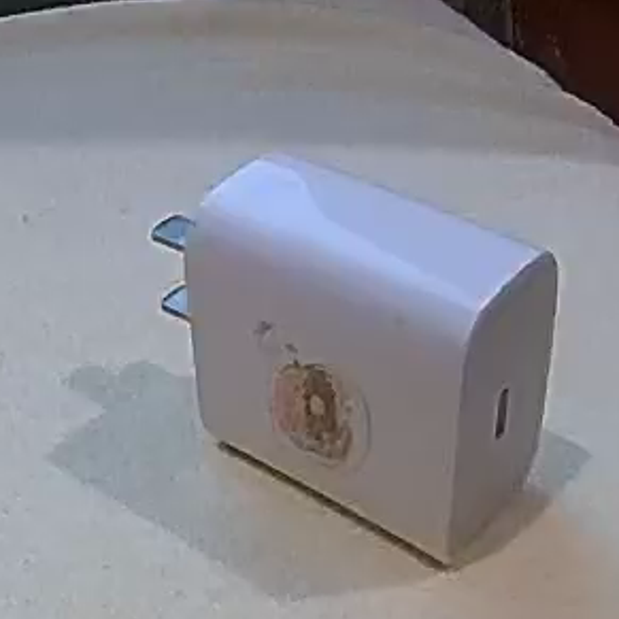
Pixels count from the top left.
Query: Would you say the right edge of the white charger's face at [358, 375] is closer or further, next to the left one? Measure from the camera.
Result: closer
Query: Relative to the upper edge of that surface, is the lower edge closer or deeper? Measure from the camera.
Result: deeper
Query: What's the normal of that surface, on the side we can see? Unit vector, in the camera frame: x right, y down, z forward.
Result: (-0.53, 0.45, -0.72)
